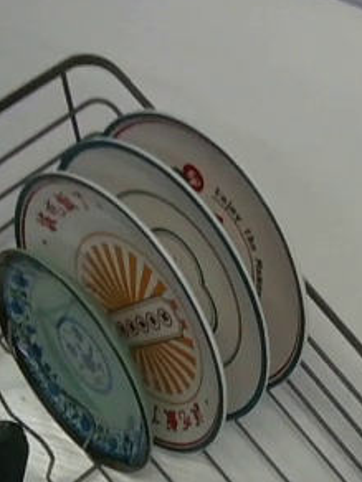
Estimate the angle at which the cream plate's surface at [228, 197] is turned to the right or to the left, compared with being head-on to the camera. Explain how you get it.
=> Normal (right, down, forward): (-0.63, 0.25, -0.73)
Result: 36 degrees left
